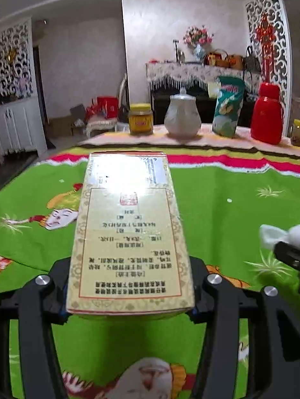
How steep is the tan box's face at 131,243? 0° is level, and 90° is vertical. 18°
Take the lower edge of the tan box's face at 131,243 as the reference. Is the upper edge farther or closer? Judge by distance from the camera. Farther
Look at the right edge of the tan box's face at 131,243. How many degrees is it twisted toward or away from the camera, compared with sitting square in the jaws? 1° away from the camera
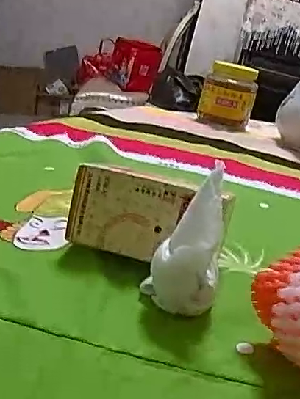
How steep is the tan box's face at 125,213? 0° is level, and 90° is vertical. 74°
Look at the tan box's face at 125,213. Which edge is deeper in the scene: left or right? The left edge
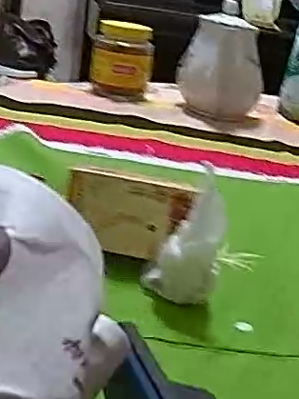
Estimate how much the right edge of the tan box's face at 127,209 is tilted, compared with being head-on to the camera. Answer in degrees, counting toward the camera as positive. 0
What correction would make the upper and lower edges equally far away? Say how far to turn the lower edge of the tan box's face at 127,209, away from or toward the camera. Turn it 6° toward the camera
